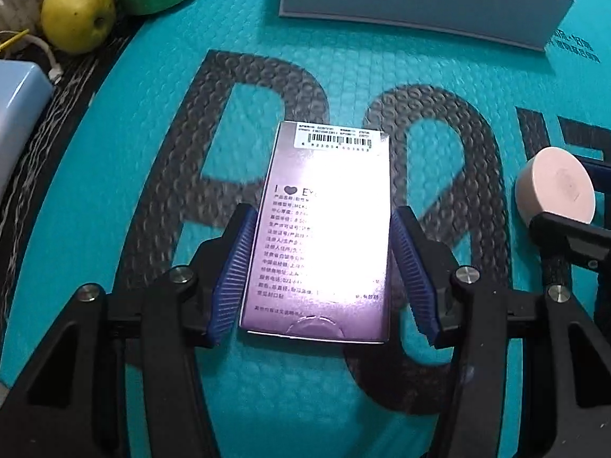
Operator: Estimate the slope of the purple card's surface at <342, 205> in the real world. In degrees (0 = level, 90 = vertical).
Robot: 1°.
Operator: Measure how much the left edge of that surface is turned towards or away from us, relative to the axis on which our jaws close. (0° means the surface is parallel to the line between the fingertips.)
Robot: 3° towards.
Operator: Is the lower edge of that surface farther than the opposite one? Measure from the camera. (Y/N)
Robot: N
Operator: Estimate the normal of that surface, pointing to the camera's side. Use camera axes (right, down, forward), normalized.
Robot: (0.03, -0.26, -0.96)
